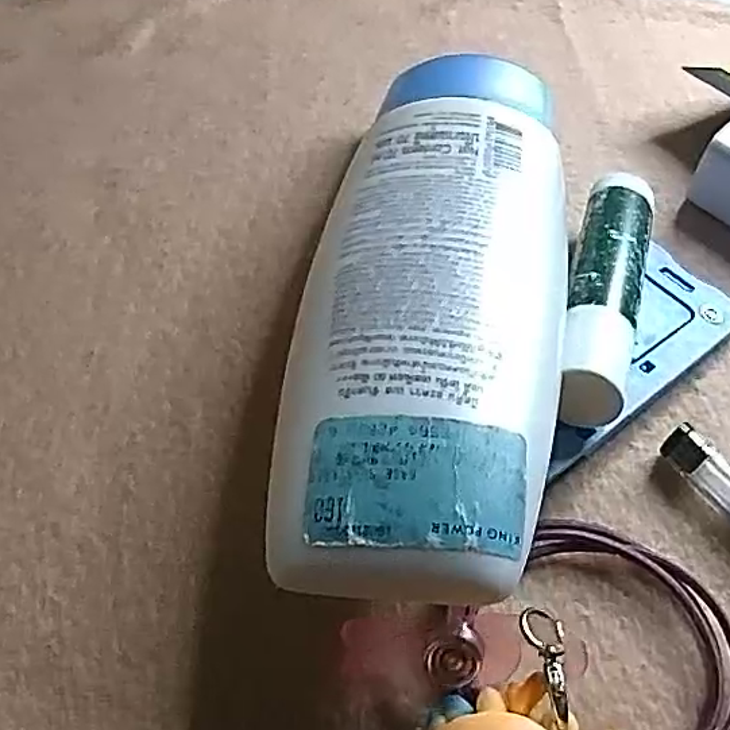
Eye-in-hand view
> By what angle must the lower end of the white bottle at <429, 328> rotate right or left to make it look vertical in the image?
turn it right by 8°
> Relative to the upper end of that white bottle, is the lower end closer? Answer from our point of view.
yep
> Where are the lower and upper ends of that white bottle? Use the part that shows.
<391, 606> and <473, 54>
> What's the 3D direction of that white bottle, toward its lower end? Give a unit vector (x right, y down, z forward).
[-0.15, 0.76, -0.64]
